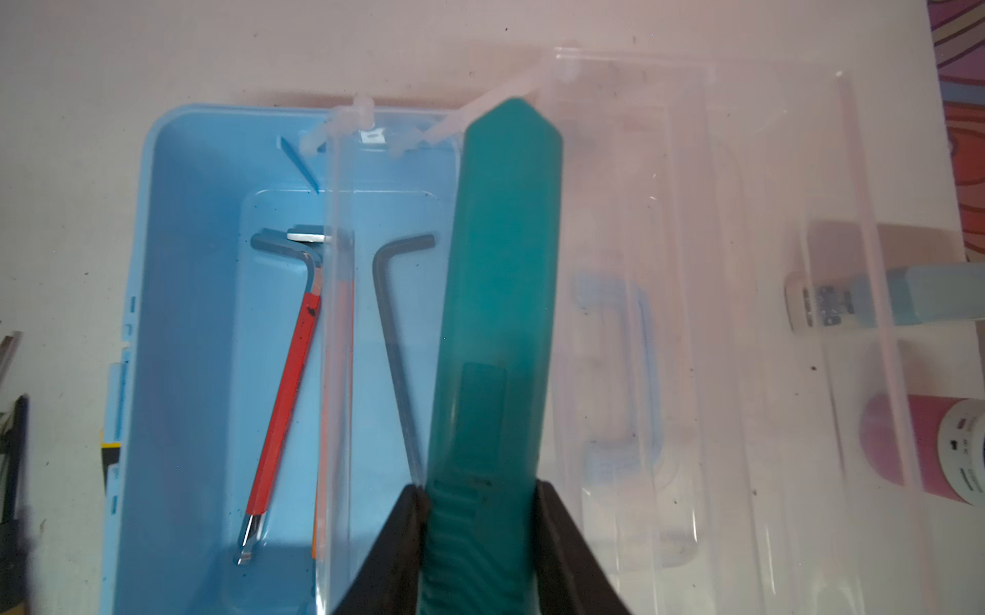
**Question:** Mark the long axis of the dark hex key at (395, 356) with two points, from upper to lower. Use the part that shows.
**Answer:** (373, 234) and (419, 485)

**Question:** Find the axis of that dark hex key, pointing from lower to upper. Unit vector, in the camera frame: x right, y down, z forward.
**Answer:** [-0.22, -0.97, 0.09]

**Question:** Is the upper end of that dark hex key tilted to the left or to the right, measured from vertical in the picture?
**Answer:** left

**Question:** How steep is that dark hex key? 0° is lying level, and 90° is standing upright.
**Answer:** 1 deg

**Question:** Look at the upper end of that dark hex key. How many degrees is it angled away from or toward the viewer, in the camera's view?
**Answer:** away by 1 deg

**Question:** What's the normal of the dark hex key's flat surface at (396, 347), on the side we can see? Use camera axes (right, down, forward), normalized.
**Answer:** [0.13, -0.12, -0.98]

